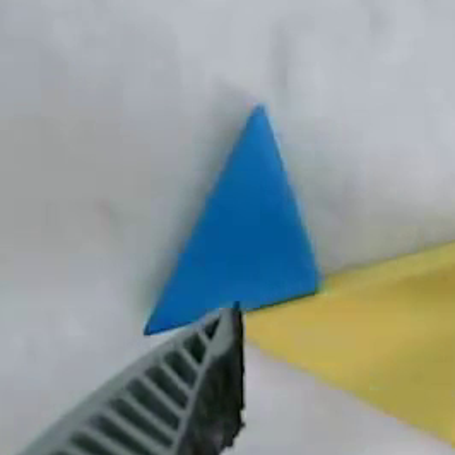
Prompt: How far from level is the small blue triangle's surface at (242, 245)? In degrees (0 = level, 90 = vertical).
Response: 2 degrees

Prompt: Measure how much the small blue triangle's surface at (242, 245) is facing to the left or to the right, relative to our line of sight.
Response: 8 degrees left

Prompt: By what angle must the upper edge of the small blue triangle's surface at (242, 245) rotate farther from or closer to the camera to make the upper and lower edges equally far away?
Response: Turn it 18 degrees farther from the camera

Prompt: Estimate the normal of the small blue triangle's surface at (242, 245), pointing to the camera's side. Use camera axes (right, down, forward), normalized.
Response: [-0.16, 0.28, -0.95]

